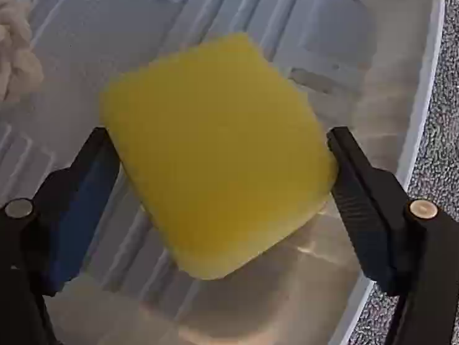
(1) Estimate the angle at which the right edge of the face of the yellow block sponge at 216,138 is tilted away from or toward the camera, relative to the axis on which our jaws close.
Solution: 1 degree toward.
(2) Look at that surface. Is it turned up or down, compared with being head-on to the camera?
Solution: Up.
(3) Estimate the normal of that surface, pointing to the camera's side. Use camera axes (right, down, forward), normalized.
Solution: [0.01, -0.41, -0.91]
